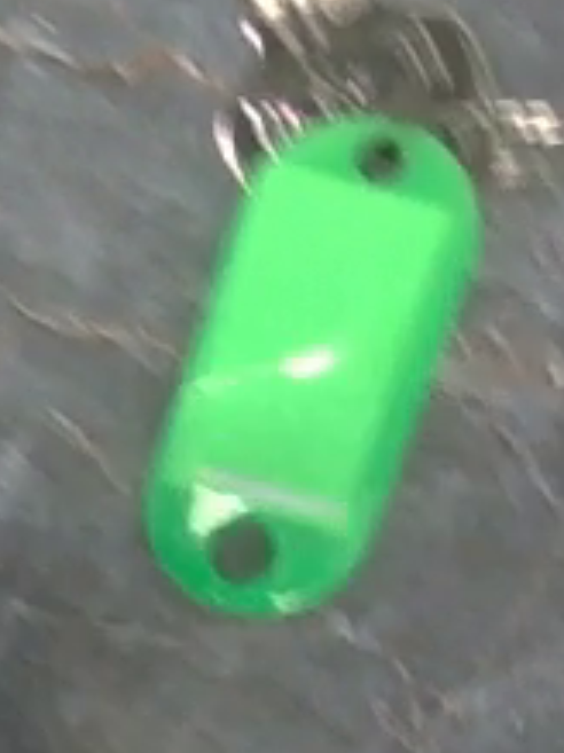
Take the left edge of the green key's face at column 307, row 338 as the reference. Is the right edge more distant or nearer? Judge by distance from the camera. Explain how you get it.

Normal (right, down, forward): (0.20, 0.03, -0.98)
Result: more distant

